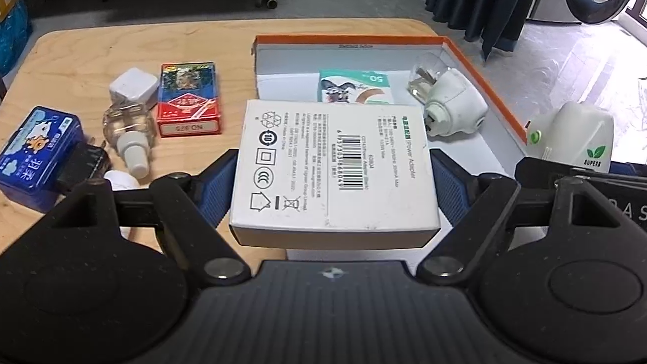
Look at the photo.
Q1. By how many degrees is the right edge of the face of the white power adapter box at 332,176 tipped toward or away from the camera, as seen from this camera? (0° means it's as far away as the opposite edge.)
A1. 3 degrees away

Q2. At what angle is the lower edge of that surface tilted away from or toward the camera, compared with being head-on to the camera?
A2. 29 degrees toward

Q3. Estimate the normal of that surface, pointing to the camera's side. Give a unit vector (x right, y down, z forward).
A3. (0.02, -0.47, -0.88)

